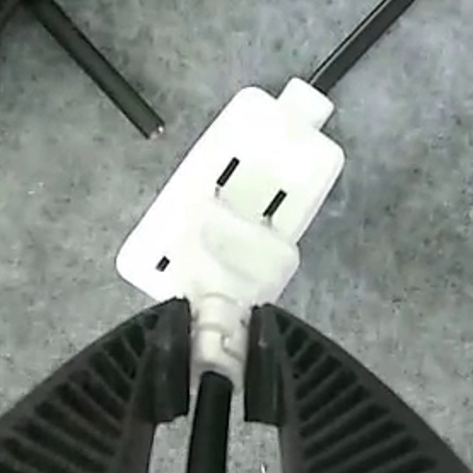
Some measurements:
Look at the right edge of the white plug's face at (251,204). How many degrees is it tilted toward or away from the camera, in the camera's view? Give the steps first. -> Normal (right, down, forward): x=-0.02, y=0.07, z=-1.00
Result: 0°.
